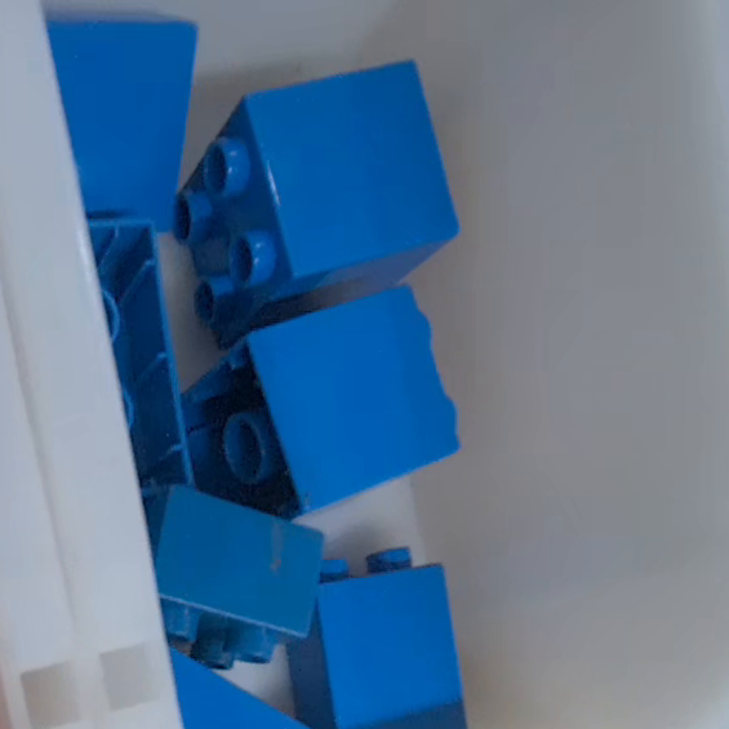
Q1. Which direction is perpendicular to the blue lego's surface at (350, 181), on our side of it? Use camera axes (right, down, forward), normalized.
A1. (0.52, -0.34, -0.78)

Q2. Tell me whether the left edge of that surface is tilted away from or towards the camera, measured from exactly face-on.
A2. towards

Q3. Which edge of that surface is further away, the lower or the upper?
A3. upper

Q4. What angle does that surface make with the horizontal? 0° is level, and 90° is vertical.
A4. 0°

